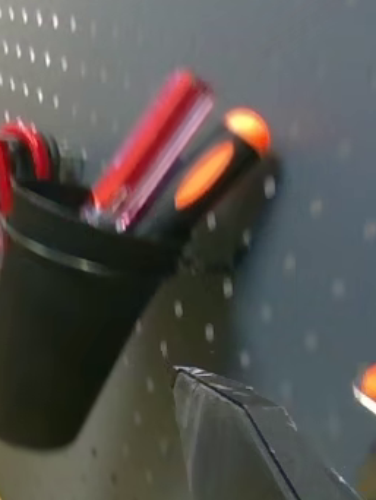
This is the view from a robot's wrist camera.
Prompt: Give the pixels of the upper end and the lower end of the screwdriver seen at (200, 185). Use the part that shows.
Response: (262, 117) and (144, 245)

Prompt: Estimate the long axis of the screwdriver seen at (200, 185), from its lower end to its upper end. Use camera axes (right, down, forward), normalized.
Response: (0.67, -0.74, -0.03)

